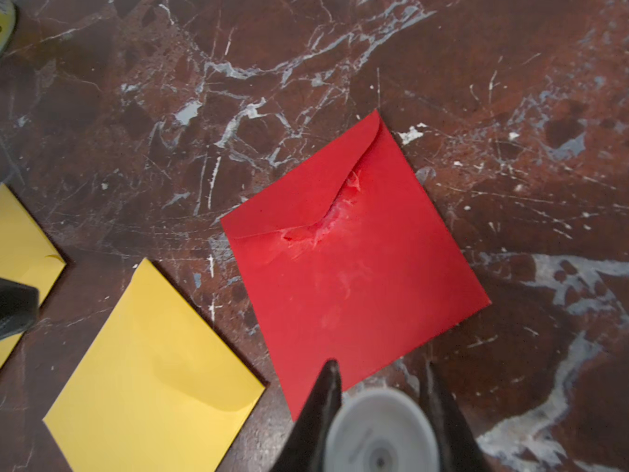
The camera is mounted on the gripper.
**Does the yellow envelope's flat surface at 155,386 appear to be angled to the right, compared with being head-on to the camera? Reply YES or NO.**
NO

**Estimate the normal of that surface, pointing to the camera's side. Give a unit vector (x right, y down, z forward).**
[-0.45, -0.11, -0.89]

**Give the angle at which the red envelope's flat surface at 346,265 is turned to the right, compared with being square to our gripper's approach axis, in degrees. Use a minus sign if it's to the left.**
-17

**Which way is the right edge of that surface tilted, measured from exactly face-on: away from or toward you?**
Toward

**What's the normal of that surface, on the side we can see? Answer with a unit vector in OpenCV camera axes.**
[-0.42, -0.08, -0.90]

